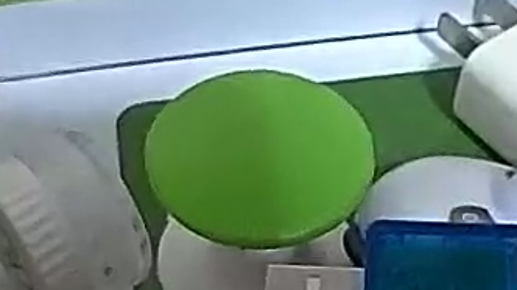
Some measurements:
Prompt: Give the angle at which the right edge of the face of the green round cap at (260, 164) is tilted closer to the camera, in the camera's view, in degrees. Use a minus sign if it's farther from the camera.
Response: -1

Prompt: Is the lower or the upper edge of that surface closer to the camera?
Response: lower

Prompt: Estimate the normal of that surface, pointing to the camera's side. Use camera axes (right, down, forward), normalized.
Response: x=0.01, y=-0.64, z=-0.77

